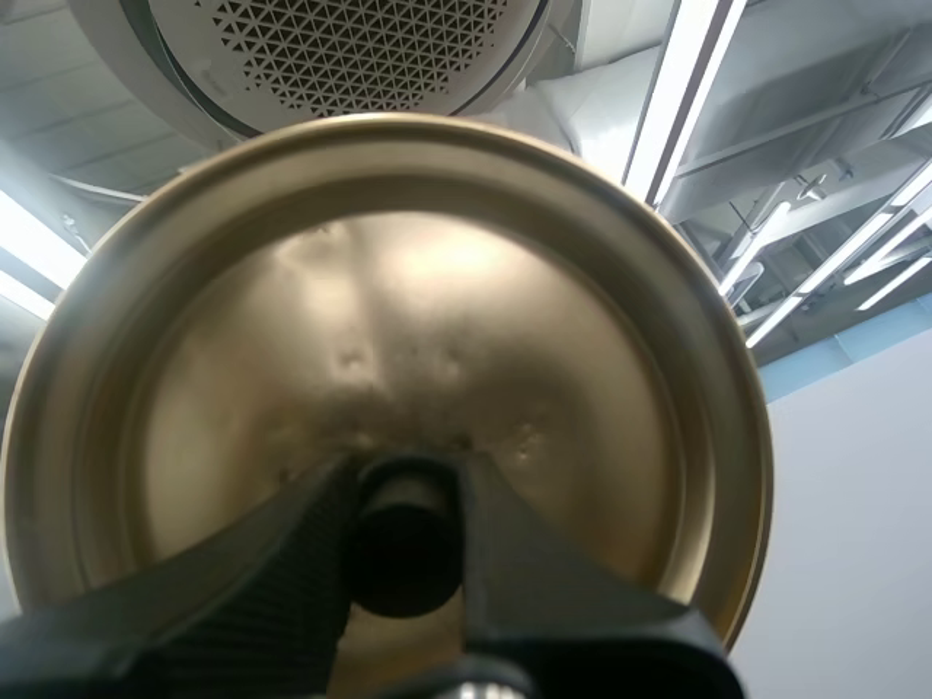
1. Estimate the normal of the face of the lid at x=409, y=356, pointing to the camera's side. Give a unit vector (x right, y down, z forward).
[-0.02, 0.12, -0.99]
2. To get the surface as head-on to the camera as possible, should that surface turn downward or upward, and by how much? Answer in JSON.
{"turn": "up", "degrees": 8}
